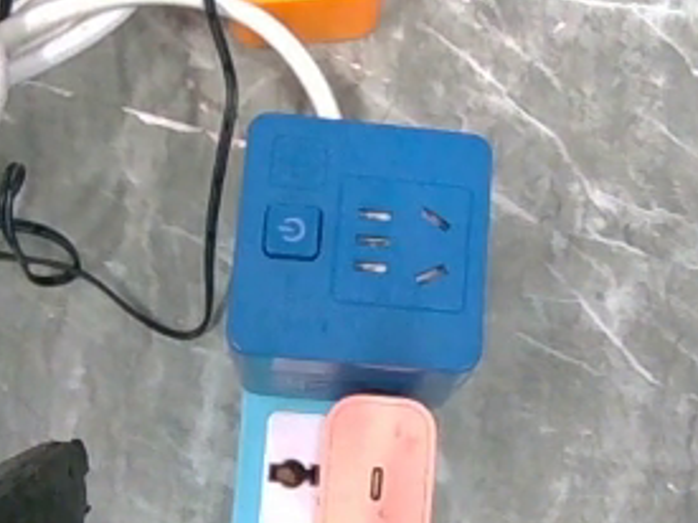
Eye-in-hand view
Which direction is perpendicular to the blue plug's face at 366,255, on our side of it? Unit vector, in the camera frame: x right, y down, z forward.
[0.04, -0.26, -0.97]
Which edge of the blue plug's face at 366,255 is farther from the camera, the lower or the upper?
The upper edge.
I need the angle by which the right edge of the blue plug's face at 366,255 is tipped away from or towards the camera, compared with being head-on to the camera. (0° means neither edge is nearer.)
Away from the camera by 3 degrees.
